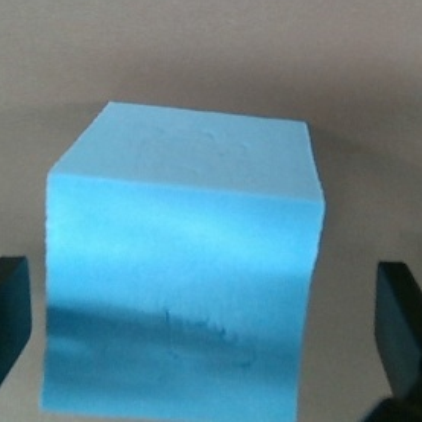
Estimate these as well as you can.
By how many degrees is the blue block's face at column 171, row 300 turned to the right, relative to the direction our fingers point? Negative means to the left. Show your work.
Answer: Normal (right, down, forward): [-0.07, 0.39, -0.92]
Fingers: [0.05, -0.36, 0.93]
Result: -1
